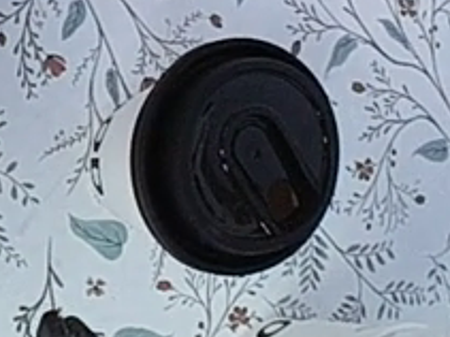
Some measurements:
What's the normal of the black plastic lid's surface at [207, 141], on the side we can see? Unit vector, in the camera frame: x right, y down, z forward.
x=0.43, y=-0.03, z=-0.90
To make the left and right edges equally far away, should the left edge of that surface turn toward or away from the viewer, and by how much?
turn it 24 degrees away from the viewer
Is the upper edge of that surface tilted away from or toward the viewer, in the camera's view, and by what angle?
4 degrees away from the viewer
